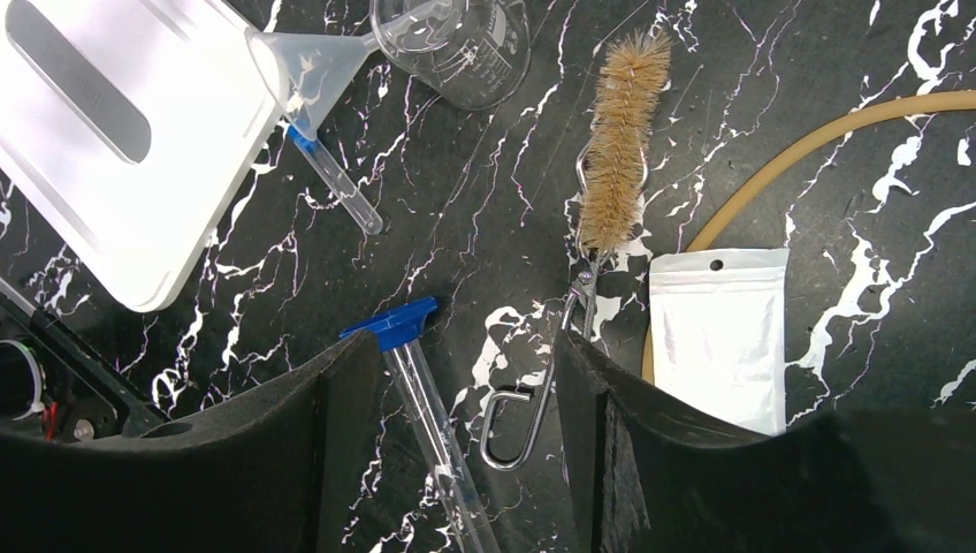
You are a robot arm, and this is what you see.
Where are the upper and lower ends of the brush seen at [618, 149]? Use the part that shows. [639, 30] and [599, 255]
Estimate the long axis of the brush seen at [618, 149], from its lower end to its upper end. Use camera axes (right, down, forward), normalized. (0.10, -0.95, -0.29)
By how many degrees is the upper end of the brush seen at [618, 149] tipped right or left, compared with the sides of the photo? Right by 10°.
